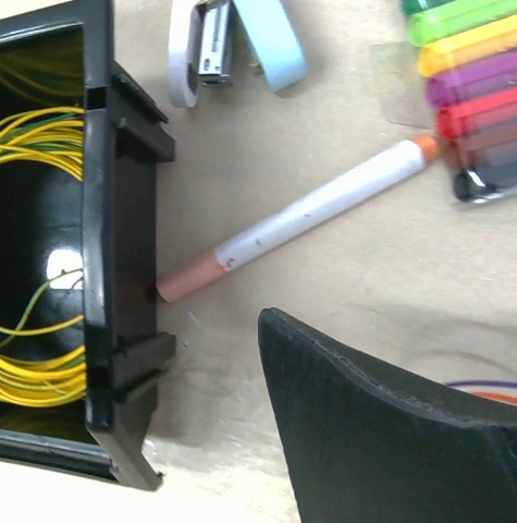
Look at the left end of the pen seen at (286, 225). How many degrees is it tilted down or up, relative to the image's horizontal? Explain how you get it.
Ends: left (160, 294); right (437, 142)
Result: 29 degrees down
